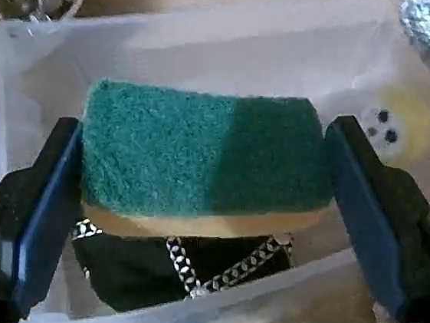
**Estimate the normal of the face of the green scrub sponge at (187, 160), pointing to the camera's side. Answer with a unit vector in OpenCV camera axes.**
[0.23, -0.33, -0.92]

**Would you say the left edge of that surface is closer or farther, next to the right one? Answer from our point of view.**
closer

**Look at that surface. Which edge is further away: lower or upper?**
upper

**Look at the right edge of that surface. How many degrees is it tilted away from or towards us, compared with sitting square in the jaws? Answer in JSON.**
{"direction": "away", "degrees": 11}

